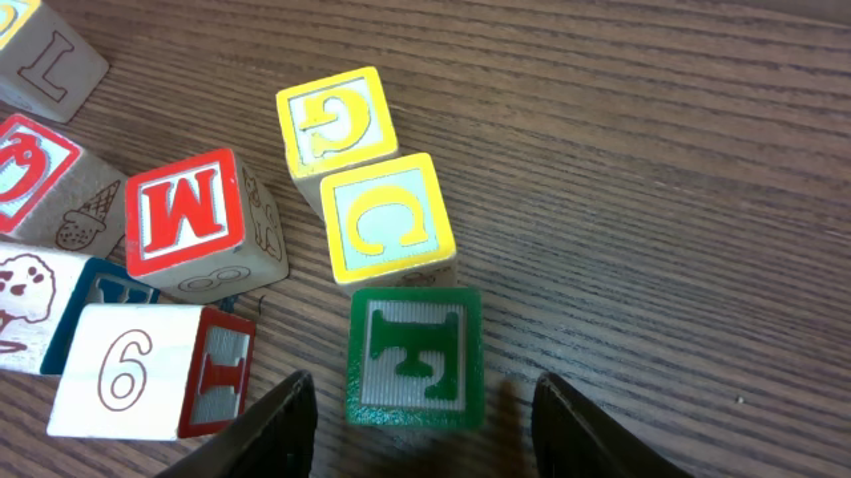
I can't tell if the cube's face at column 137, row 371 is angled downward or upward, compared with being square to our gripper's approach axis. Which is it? upward
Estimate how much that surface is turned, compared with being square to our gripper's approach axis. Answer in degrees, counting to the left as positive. 5
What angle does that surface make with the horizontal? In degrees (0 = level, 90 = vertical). 1°
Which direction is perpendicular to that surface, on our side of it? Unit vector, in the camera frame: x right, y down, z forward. (-0.05, -0.35, -0.94)
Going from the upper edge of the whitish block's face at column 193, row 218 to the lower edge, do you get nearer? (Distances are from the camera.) yes
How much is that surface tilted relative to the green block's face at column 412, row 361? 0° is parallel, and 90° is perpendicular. 1°
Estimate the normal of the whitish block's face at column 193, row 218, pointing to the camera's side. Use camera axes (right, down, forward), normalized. (-0.05, -0.33, -0.94)
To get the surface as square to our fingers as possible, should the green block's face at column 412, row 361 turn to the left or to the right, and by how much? turn it to the right by 5°
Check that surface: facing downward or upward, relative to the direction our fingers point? upward
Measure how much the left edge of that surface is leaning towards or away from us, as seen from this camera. away from us by 5°
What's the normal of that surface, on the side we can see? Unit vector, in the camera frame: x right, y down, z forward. (-0.06, -0.34, -0.94)
